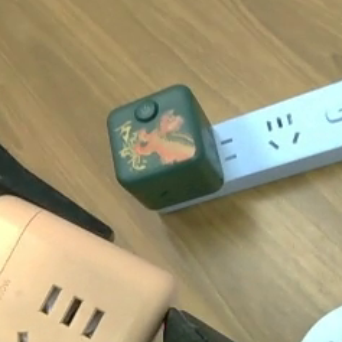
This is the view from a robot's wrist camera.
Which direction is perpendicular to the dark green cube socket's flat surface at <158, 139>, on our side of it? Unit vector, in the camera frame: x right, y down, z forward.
(-0.30, -0.35, -0.89)

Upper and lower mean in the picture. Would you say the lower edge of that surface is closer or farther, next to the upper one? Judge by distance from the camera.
Closer

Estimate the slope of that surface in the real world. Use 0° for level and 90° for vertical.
2°

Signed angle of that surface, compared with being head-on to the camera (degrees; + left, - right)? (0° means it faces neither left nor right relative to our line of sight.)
21

